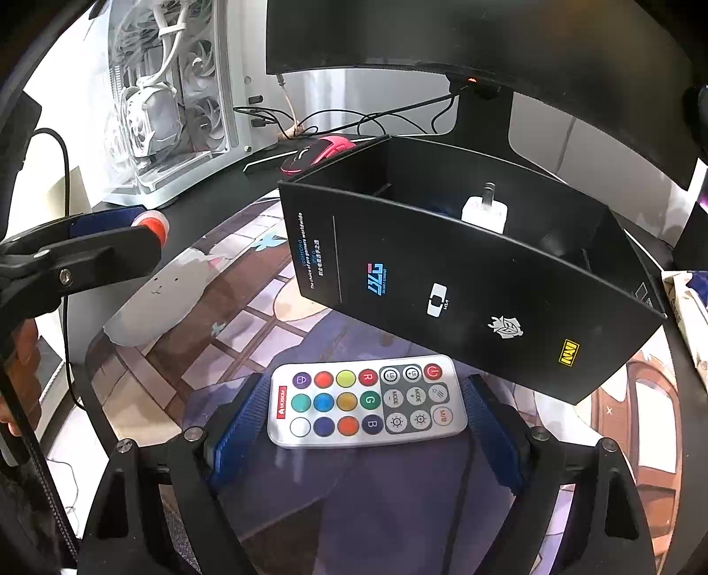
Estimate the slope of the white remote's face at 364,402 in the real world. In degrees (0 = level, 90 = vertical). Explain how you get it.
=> Normal (right, down, forward): [-0.03, -0.71, -0.71]
Up: [-0.03, -0.72, -0.69]
Result: 1°.
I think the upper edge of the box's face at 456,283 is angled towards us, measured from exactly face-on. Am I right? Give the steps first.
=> Normal (right, down, forward): [-0.50, 0.60, -0.62]
Result: Yep.
